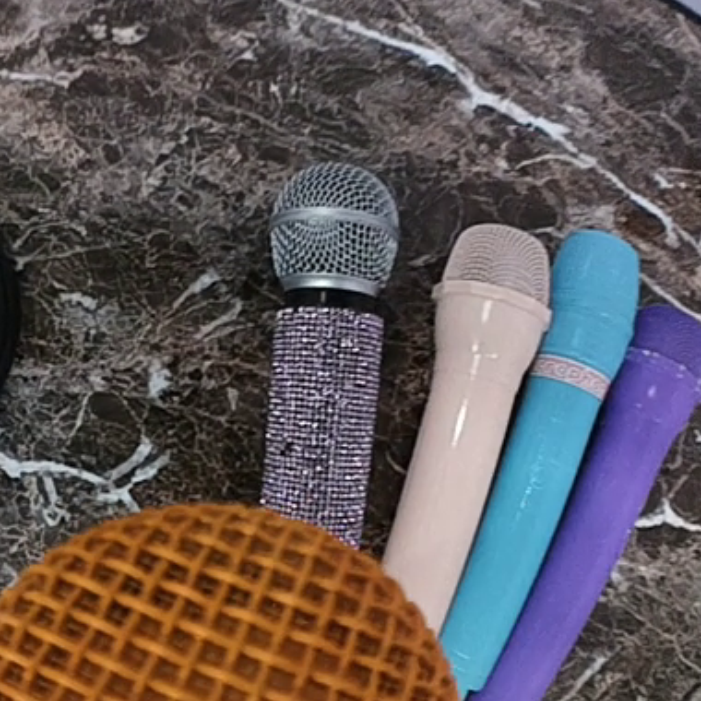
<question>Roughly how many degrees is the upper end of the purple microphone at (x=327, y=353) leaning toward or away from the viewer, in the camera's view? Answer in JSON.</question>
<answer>{"direction": "away", "degrees": 3}</answer>
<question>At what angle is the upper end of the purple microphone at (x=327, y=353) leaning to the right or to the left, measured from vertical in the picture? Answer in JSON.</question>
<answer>{"direction": "right", "degrees": 4}</answer>
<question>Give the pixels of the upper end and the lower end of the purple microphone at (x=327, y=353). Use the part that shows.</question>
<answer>(x=337, y=164) and (x=311, y=541)</answer>
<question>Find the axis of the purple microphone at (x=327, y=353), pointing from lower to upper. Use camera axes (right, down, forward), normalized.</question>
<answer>(0.07, -1.00, 0.06)</answer>
